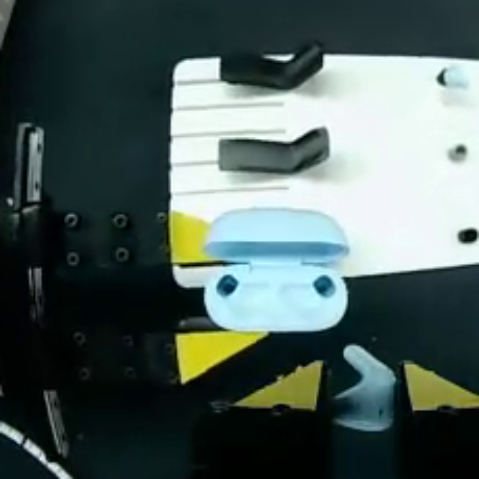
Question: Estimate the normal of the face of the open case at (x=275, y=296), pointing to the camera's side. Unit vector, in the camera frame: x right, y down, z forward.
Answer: (-0.10, -0.06, -0.99)

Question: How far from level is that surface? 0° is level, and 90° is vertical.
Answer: 1°

